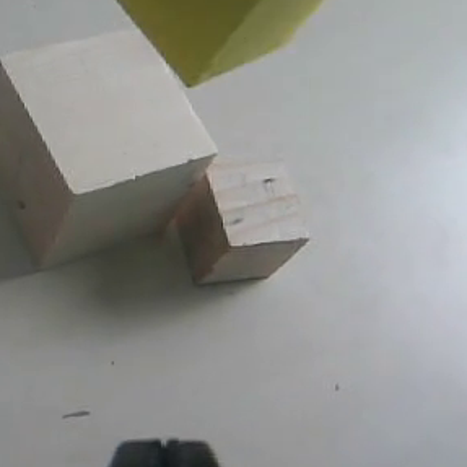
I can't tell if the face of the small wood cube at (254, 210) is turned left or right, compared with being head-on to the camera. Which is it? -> right
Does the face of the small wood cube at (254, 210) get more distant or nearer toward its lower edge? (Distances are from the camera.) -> nearer
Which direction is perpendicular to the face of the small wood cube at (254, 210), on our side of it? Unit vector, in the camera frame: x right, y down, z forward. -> x=0.39, y=-0.49, z=-0.78
